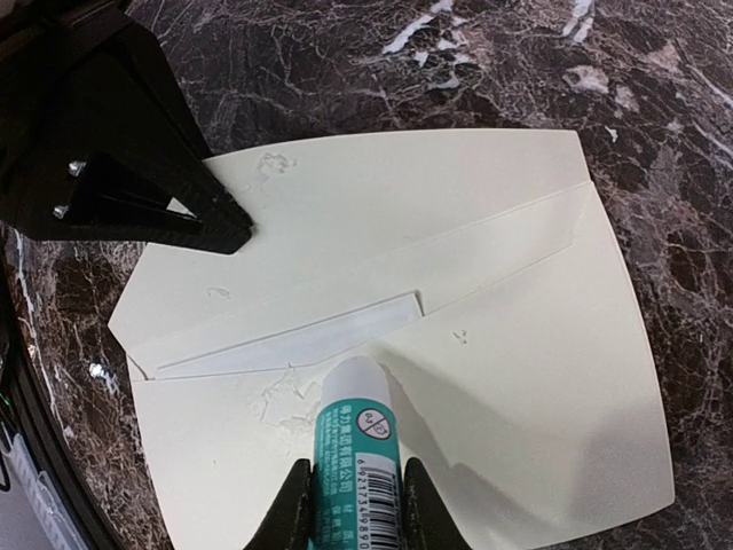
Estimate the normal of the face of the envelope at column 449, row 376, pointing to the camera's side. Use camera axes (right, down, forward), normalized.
(-0.35, -0.10, -0.93)
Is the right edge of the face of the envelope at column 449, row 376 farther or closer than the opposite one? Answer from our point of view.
Closer
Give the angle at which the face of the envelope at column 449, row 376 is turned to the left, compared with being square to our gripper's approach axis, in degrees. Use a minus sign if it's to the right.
25
